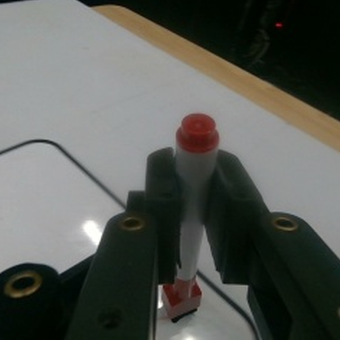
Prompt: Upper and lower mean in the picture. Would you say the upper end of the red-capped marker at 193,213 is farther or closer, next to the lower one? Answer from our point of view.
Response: Closer.

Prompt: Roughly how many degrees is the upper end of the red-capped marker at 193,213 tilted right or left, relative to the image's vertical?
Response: Right by 5 degrees.

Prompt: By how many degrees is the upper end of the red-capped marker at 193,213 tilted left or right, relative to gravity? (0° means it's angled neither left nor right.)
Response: Left by 11 degrees.

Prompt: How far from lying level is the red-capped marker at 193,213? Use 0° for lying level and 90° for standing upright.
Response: 78 degrees.

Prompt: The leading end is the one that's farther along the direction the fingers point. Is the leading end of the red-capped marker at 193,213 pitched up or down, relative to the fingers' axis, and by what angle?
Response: Down by 73 degrees.

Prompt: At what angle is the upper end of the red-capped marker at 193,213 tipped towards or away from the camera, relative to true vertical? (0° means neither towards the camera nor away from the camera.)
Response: Away from the camera by 4 degrees.

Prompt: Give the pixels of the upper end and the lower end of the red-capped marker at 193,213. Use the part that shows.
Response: 202,114 and 183,321

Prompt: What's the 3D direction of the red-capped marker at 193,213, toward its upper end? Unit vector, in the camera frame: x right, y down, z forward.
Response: (0.02, -0.81, -0.58)

